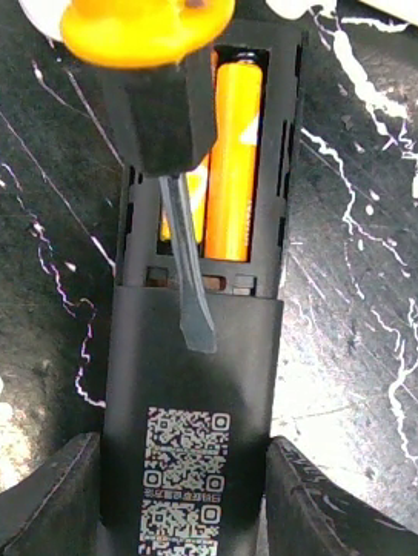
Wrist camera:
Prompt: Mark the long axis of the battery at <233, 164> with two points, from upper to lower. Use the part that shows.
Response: <242, 58> and <225, 260>

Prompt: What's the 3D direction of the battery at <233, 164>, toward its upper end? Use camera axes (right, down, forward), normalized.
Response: [0.08, -1.00, 0.05]

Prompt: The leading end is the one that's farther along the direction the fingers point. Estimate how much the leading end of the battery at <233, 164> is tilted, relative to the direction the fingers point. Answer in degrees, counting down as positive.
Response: -47

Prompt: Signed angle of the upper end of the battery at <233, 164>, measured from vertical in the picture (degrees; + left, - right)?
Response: -5

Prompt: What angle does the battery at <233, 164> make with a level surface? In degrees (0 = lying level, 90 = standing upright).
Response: 1°

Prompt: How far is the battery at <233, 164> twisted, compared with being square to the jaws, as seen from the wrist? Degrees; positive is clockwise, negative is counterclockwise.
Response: 5

